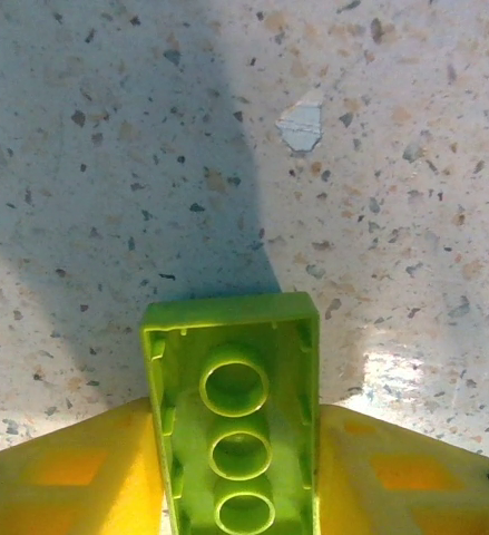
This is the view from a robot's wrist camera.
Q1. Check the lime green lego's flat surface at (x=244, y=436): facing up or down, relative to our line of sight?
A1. down

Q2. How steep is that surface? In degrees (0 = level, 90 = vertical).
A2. 3 degrees

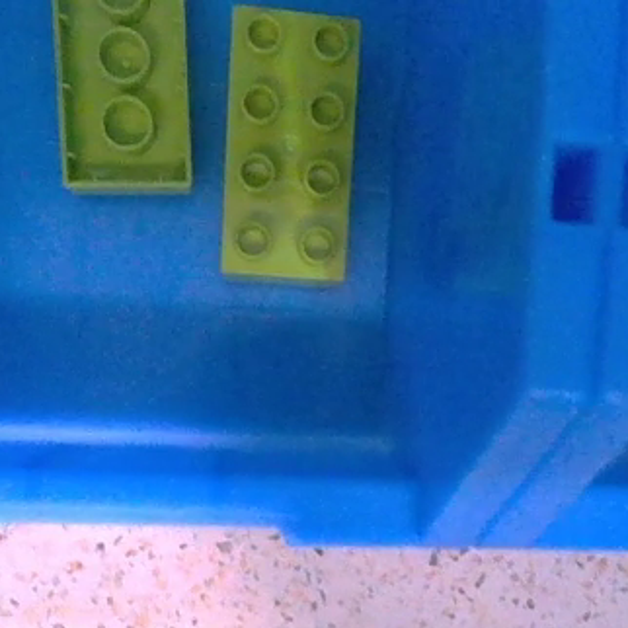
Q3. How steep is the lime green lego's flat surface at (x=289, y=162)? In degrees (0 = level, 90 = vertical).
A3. 3 degrees

